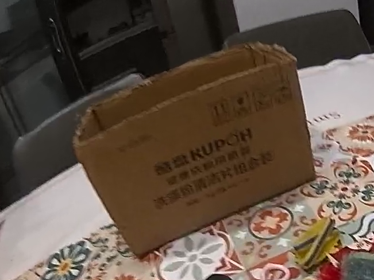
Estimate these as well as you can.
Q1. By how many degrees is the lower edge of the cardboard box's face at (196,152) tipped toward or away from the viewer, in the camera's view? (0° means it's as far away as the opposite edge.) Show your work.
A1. Normal (right, down, forward): x=0.13, y=0.38, z=-0.91
Result: 25 deg away

